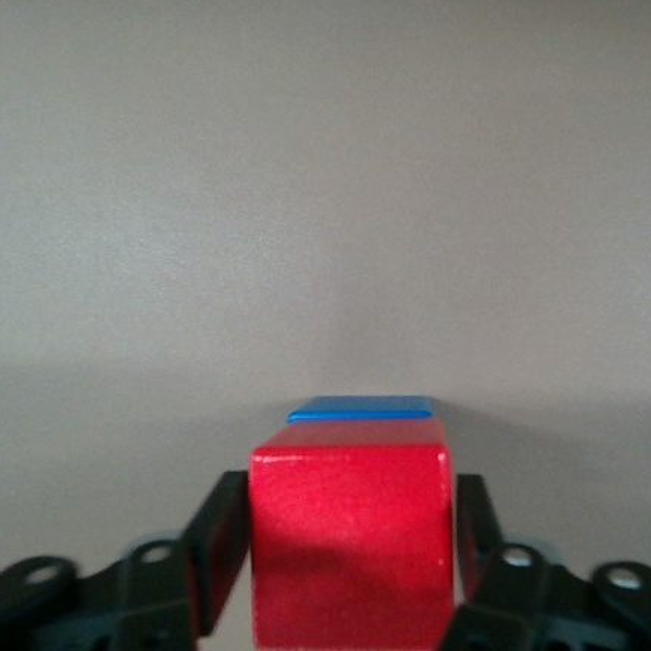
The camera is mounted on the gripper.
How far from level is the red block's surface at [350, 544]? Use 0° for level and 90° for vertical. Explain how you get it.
Normal (right, down, forward): (-0.14, -0.03, -0.99)
Up: (-0.17, -0.01, -0.99)
Result: 2 degrees
